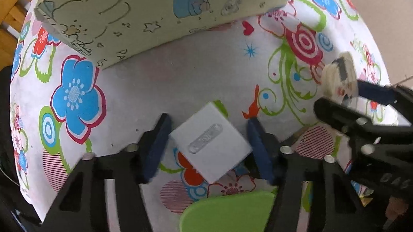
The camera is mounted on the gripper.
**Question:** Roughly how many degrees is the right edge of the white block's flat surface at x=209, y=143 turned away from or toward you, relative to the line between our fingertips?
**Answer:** Away by 1°.

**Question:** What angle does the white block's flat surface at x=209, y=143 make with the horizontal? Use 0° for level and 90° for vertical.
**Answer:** 2°.

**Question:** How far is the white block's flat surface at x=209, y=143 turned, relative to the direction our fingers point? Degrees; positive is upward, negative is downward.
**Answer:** 32

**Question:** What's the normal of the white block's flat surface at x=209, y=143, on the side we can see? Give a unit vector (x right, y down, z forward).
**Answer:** [0.03, -0.04, -1.00]

